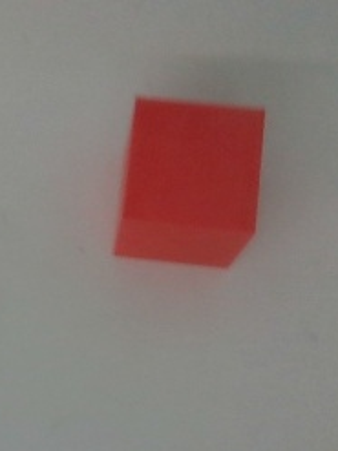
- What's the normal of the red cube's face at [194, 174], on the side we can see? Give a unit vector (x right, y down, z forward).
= x=0.13, y=-0.29, z=-0.95
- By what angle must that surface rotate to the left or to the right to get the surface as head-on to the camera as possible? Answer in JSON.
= {"turn": "left", "degrees": 10}
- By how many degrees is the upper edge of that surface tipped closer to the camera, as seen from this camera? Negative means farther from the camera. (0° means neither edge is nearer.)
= -21
